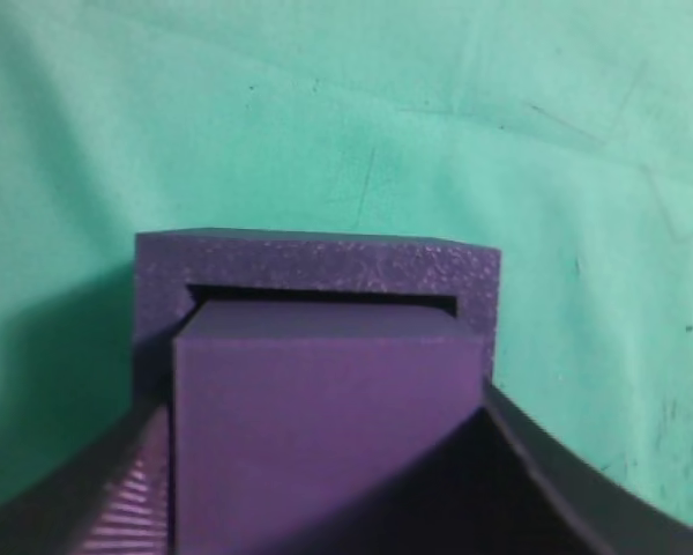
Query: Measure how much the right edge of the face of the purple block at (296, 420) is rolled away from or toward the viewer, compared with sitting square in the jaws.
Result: 4° away.
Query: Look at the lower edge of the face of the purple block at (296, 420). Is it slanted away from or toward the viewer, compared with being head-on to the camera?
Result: Away.
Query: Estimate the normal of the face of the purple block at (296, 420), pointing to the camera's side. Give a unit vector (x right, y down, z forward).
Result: (0.13, 0.10, -0.99)
